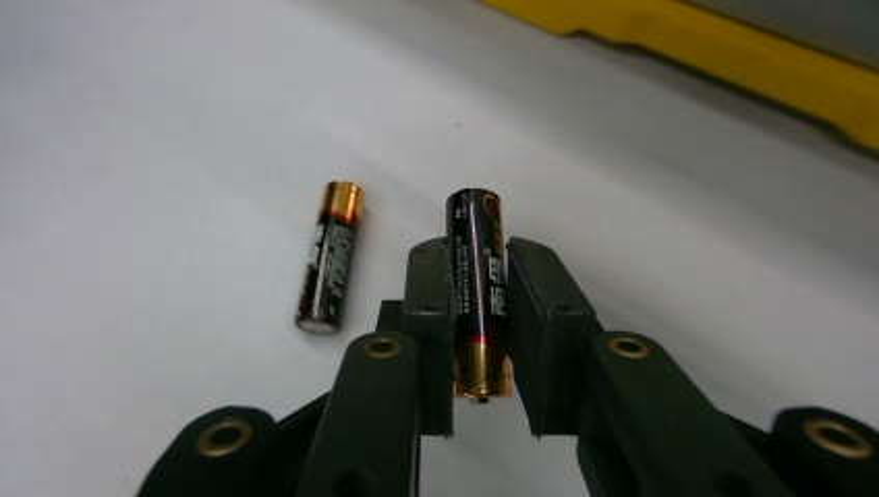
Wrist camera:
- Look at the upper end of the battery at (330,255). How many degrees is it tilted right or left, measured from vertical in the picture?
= Right by 12 degrees
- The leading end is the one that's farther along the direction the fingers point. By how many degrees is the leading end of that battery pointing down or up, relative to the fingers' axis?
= Up by 48 degrees
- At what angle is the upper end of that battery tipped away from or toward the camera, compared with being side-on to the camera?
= Away by 22 degrees
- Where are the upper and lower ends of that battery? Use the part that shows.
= (346,181) and (313,331)
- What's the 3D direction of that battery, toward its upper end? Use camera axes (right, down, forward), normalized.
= (0.10, -0.91, 0.41)
